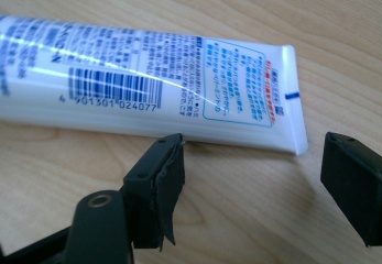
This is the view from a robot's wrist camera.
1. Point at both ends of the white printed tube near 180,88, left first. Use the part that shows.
0,60 and 314,110
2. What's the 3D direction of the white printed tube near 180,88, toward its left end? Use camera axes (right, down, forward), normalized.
x=-0.99, y=-0.13, z=0.01
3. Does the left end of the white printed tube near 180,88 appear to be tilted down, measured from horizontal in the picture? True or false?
False
